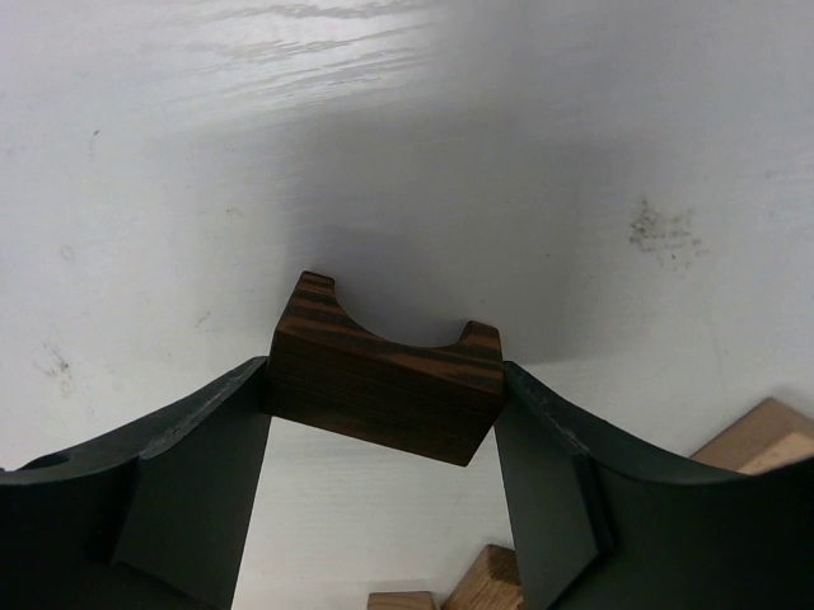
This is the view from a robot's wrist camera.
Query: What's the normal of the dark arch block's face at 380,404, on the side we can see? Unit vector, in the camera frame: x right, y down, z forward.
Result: x=-0.08, y=0.47, z=-0.88
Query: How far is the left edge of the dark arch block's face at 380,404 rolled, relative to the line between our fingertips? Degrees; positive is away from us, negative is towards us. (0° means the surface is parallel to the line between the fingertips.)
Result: 5
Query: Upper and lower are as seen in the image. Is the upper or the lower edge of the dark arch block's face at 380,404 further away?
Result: Lower
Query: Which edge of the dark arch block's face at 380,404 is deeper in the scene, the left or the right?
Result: Left
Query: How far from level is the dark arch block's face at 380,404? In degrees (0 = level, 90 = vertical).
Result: 3°
